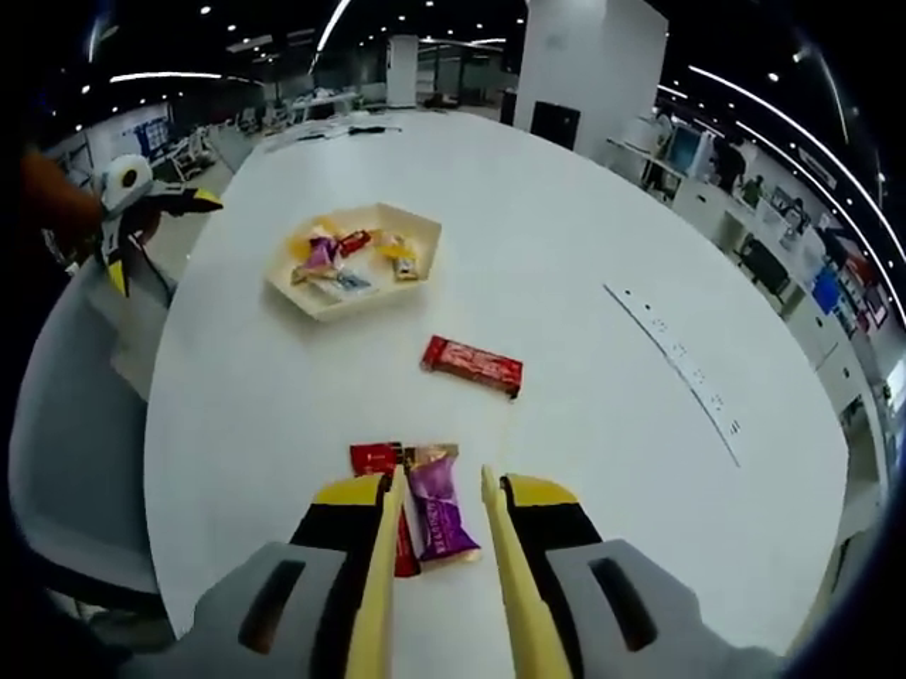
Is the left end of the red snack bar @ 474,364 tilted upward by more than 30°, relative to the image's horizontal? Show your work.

Ends: left 425,348; right 522,380
Result: nope

